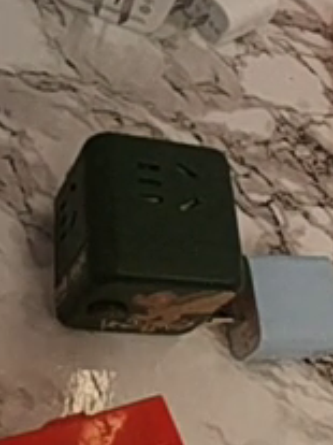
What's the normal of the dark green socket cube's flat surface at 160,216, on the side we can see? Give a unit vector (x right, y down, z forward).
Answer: x=0.37, y=-0.40, z=-0.84
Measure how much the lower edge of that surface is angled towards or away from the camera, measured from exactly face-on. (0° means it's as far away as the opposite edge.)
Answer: 26° towards
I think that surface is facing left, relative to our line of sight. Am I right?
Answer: Nope
